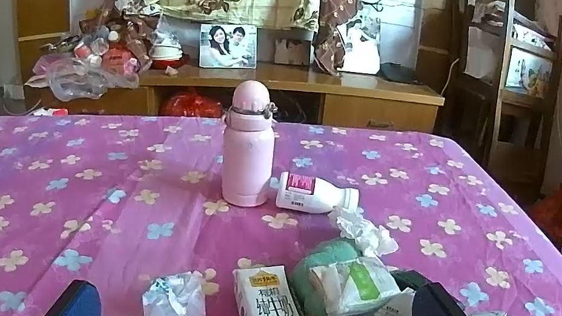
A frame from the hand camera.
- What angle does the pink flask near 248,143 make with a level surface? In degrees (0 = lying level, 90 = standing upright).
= 85 degrees
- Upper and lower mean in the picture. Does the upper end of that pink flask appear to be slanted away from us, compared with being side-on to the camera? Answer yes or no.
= no
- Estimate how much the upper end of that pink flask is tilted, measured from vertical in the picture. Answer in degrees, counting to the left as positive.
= -3
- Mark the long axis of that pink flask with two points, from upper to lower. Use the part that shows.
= 252,80 and 244,206
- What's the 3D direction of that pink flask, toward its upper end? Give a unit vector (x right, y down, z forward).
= [0.09, -0.95, -0.31]
